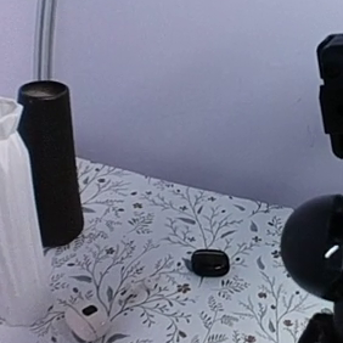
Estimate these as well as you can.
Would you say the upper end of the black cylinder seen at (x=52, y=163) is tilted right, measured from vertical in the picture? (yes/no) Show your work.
Ends: upper (x=44, y=81); lower (x=67, y=244)
Result: no
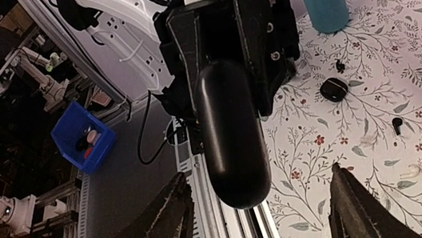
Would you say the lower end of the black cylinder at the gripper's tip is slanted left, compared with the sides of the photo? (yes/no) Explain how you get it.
Ends: lower (x=247, y=208); upper (x=218, y=60)
Result: no
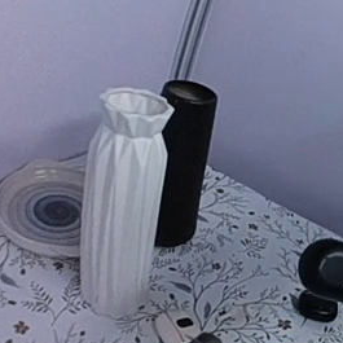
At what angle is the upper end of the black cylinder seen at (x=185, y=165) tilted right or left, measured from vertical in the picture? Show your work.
Ends: upper (x=197, y=82); lower (x=177, y=247)
Result: 7 degrees right
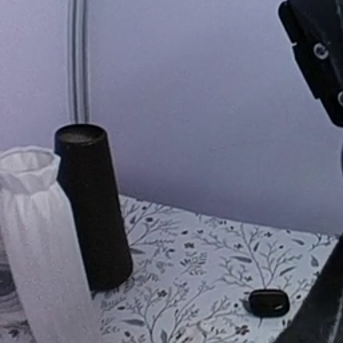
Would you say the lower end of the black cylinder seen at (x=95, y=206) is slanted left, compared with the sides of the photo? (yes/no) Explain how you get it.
Ends: lower (x=117, y=287); upper (x=80, y=123)
Result: no
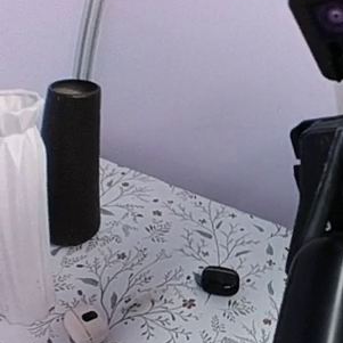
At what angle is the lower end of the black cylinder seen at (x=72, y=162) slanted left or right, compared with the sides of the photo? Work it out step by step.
Ends: lower (x=79, y=244); upper (x=72, y=80)
Result: 3 degrees right
